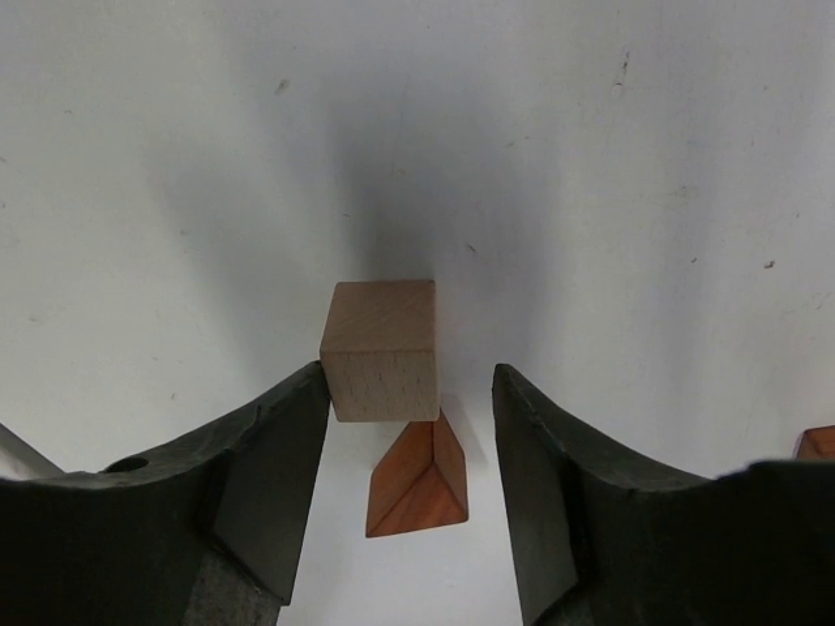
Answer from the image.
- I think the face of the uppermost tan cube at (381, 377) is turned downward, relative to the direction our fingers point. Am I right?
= Nope
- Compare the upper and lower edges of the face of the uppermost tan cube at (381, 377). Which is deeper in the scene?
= The lower edge
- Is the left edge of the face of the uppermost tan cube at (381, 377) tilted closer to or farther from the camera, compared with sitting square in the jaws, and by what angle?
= 2 deg farther from the camera
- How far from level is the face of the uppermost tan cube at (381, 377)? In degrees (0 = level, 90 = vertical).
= 2 deg
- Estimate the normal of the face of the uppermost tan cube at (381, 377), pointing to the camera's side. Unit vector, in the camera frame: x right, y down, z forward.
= x=-0.06, y=0.64, z=-0.77
